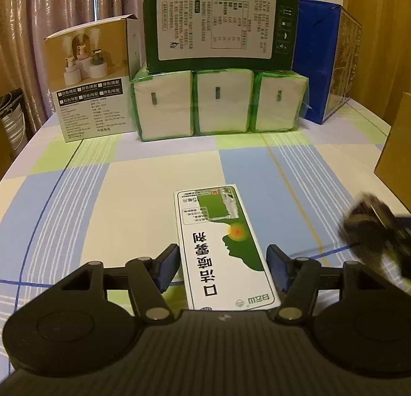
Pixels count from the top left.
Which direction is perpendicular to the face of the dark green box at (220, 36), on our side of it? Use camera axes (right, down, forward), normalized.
(0.15, 0.68, -0.72)

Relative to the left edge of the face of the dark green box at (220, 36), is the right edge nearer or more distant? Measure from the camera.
More distant

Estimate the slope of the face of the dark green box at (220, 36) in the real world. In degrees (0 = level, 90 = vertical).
88 deg

